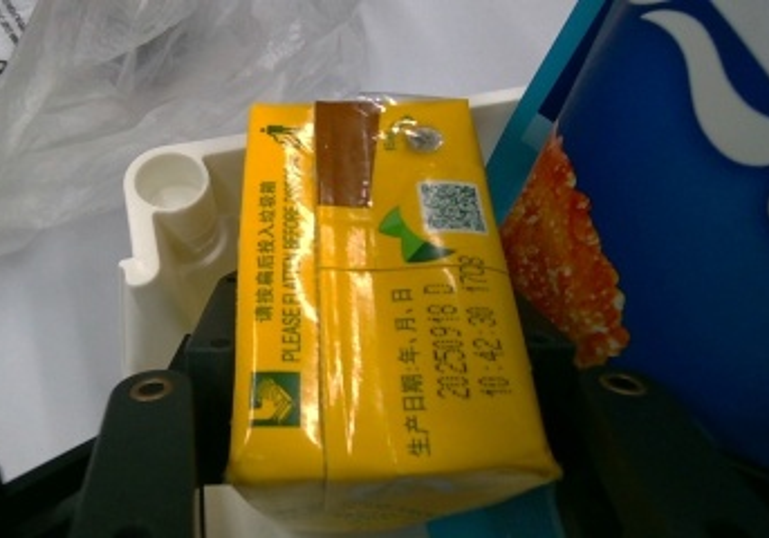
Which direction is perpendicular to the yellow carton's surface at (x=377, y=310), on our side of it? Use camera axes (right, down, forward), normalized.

[0.08, -0.43, -0.90]

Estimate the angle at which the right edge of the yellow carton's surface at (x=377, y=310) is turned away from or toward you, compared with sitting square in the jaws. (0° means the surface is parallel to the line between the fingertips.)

3° toward me

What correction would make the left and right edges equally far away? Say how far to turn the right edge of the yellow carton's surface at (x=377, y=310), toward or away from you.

turn it 4° toward me

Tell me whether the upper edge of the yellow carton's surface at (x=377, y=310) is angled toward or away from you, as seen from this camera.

away from me

